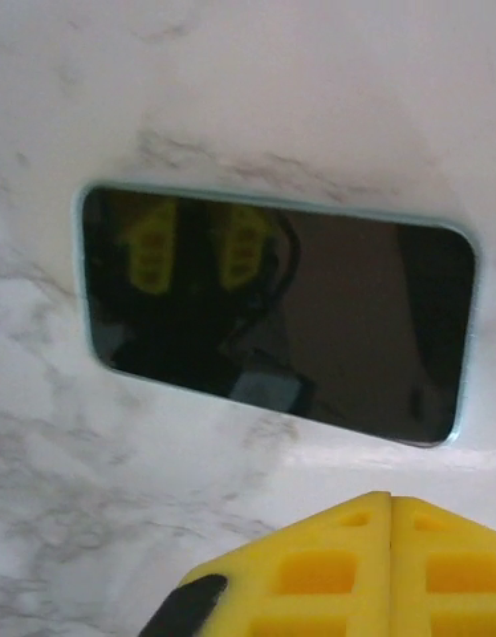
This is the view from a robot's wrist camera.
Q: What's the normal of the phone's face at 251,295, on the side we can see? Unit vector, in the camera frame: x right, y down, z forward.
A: (-0.48, 0.24, -0.84)
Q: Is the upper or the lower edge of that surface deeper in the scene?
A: lower
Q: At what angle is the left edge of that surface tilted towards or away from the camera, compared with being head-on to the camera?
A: away by 29 deg
